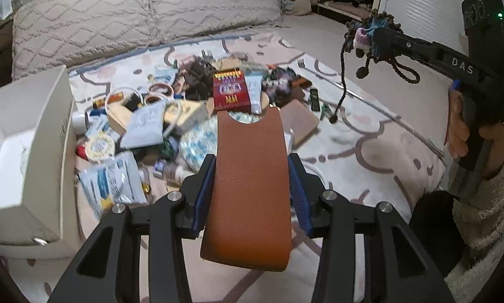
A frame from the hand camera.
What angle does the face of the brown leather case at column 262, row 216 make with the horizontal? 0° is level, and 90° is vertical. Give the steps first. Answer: Normal (right, down, forward): x=0.06, y=-0.51, z=-0.86
Up: x=0.07, y=-0.63, z=-0.77
Result: 9°.
